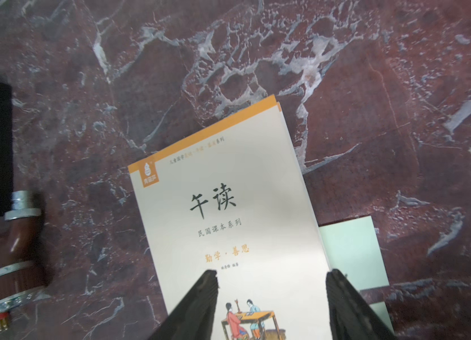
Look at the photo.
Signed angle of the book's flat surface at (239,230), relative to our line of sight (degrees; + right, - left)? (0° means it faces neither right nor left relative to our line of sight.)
-22
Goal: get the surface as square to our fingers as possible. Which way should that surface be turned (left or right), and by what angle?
turn it 13 deg right
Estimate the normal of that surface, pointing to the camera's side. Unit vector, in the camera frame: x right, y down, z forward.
(-0.38, 0.03, -0.92)
